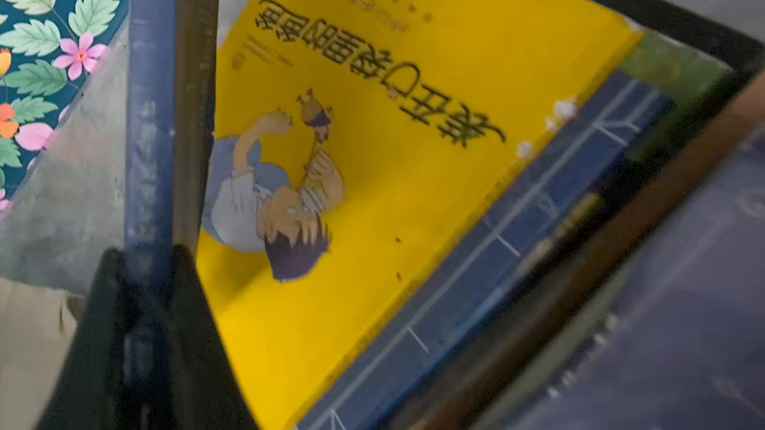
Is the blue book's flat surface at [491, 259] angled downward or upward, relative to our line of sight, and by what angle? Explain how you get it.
Normal (right, down, forward): (-0.31, 0.07, -0.95)
Result: 7° down.

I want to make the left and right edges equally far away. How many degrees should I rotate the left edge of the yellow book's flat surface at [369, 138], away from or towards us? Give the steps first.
Normal (right, down, forward): (-0.41, -0.03, -0.91)
Result: Turn it 25° towards us.

